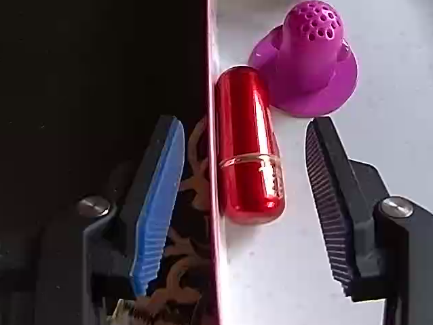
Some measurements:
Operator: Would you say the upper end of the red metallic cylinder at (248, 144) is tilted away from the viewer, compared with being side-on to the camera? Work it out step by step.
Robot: Ends: upper (241, 65); lower (255, 223)
Axis, lower to upper (right, down, forward): [-0.04, -0.93, 0.37]
Result: Yep
